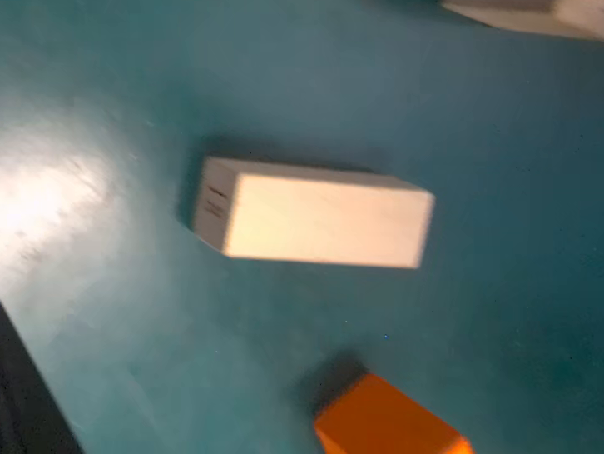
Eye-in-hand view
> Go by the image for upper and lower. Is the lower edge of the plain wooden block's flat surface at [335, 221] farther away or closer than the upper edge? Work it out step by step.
Normal (right, down, forward): x=0.70, y=0.37, z=-0.61
Result: Farther away.
